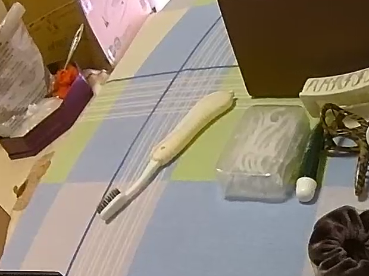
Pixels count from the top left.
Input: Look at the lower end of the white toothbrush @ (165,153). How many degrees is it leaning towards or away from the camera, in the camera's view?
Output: 16° towards
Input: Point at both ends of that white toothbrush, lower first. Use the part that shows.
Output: (105,223) and (230,88)
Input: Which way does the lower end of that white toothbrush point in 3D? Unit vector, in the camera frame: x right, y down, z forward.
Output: [-0.67, 0.68, -0.31]
